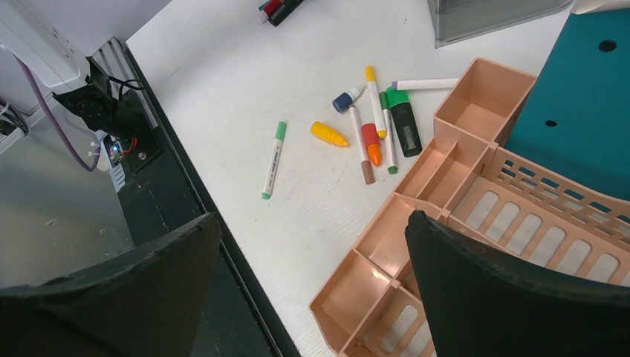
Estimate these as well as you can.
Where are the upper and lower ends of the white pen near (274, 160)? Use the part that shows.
(283, 121) and (266, 199)
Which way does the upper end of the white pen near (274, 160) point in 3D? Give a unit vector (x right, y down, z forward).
x=0.17, y=-0.94, z=0.29
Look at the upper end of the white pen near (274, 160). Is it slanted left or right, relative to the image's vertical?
right
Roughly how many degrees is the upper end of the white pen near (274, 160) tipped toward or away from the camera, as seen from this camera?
19° away
